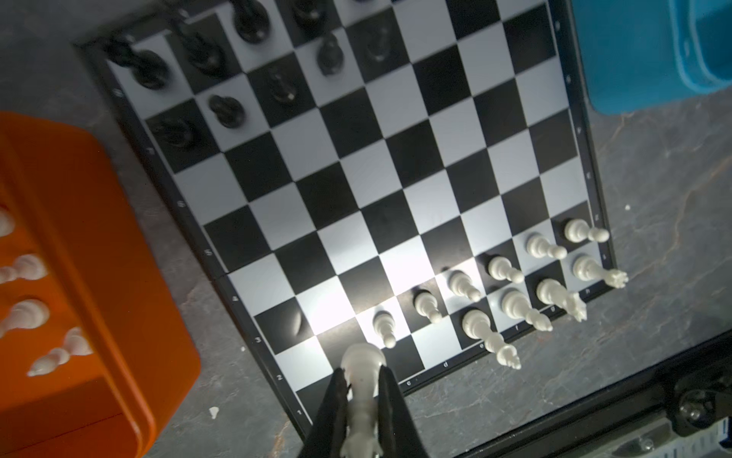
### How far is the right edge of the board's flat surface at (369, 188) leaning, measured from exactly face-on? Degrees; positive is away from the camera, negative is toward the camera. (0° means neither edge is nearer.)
8

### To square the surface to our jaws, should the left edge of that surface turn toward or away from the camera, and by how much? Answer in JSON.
{"turn": "away", "degrees": 6}

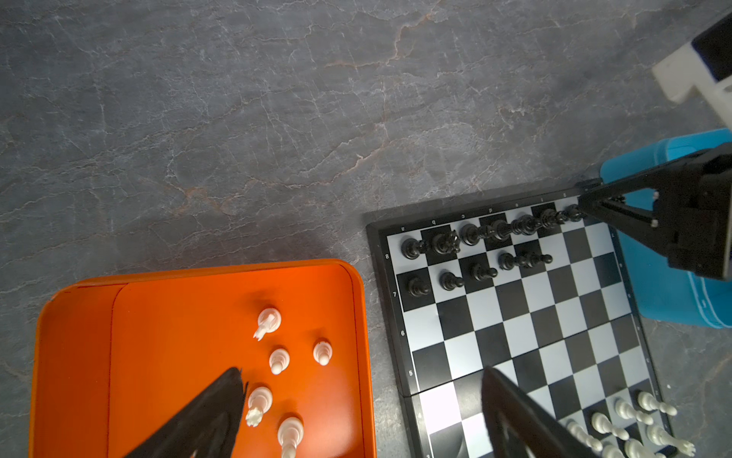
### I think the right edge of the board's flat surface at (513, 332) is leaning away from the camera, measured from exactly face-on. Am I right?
yes

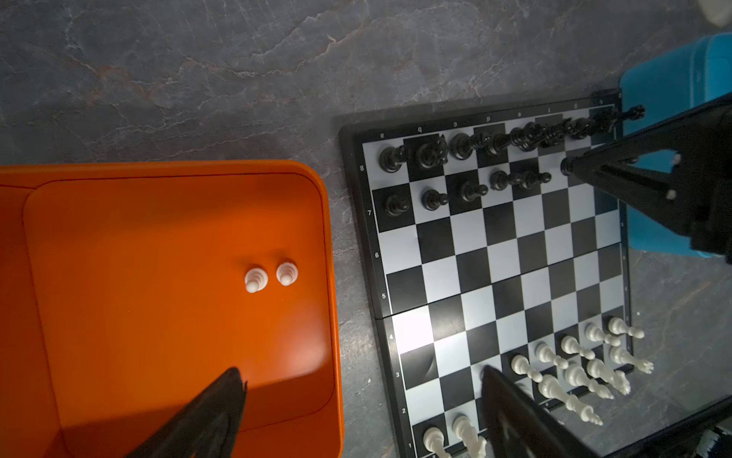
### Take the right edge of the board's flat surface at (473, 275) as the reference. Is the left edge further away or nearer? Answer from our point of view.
nearer

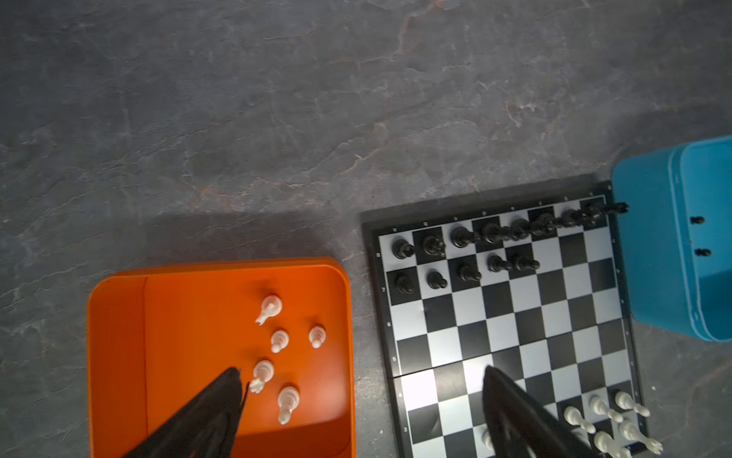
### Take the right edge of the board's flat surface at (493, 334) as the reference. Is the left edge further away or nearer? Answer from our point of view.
nearer

